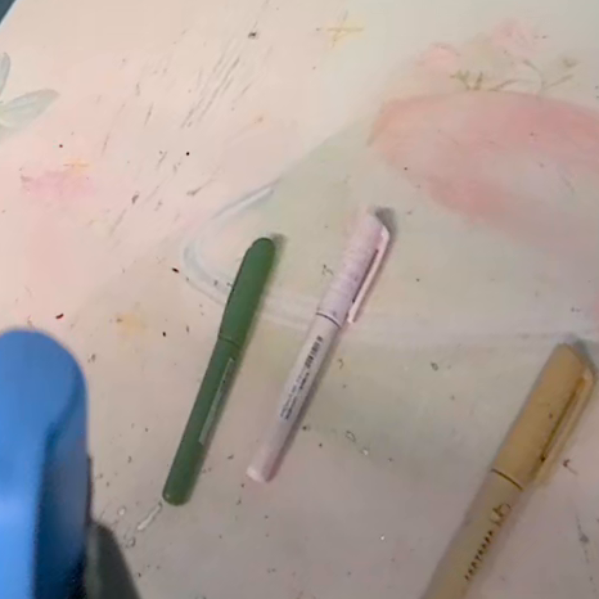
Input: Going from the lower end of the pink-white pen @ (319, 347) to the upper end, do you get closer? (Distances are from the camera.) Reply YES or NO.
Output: NO
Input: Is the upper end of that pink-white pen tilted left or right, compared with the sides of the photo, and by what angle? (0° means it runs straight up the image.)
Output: Right by 25°.
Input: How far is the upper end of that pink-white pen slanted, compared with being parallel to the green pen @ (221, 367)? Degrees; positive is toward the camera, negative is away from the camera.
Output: 6
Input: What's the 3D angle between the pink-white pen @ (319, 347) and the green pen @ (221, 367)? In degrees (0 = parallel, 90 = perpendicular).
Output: 10°.
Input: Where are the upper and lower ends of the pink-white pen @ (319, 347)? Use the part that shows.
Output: (381, 216) and (255, 481)
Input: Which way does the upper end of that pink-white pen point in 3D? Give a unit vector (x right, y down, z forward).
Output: (0.46, -0.85, 0.27)
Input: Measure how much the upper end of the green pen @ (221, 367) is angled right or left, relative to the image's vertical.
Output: Right by 19°.
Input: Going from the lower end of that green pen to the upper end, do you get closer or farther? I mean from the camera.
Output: Farther.
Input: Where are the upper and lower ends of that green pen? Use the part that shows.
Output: (266, 237) and (173, 505)
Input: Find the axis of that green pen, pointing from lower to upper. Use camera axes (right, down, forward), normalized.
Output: (0.32, -0.87, 0.37)
